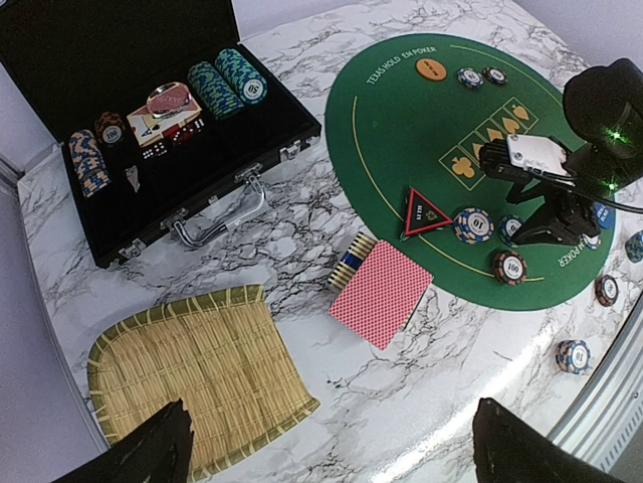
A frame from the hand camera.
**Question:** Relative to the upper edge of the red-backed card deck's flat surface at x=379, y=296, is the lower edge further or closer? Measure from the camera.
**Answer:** closer

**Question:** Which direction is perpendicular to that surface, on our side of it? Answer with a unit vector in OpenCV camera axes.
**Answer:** (0.01, -0.35, -0.94)

